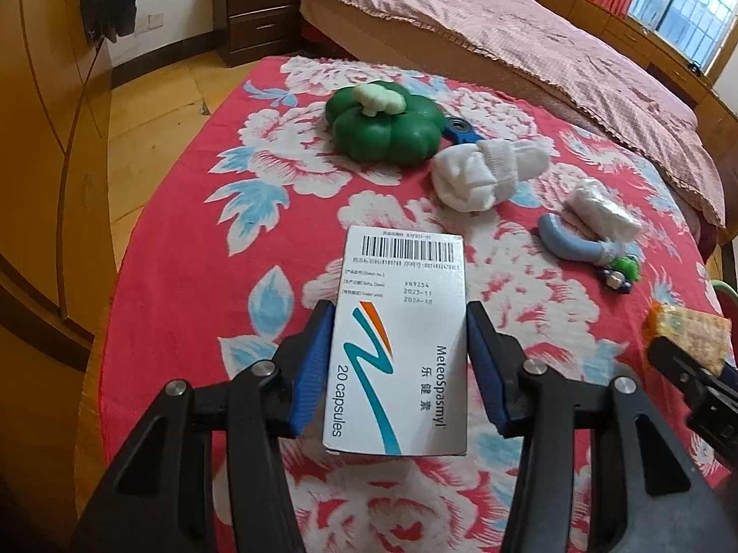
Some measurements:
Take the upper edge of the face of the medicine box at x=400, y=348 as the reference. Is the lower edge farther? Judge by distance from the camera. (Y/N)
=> N
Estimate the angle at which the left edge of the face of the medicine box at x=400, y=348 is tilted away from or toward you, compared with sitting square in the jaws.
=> 6 deg toward.
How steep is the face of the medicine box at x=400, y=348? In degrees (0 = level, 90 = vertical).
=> 8 deg.
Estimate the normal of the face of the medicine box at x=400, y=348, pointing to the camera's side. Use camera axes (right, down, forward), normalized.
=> x=0.02, y=-0.40, z=-0.92
